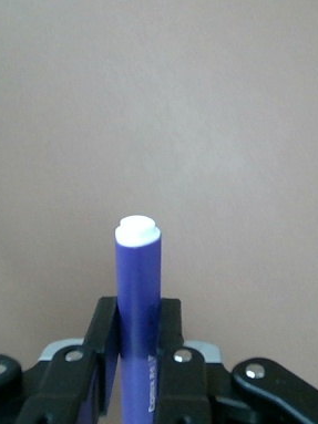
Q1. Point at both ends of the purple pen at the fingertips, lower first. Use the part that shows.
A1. column 137, row 423 and column 140, row 216

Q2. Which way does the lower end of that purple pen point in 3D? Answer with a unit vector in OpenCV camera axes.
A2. x=-0.03, y=0.93, z=0.37

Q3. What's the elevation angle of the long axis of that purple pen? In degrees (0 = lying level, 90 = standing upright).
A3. 21°

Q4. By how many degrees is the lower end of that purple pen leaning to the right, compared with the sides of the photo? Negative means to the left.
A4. -1

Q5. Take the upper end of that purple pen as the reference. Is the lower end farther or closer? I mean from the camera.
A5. Farther

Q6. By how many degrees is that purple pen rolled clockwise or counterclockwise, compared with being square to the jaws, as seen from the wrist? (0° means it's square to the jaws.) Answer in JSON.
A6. {"direction": "CW", "degrees": 3}

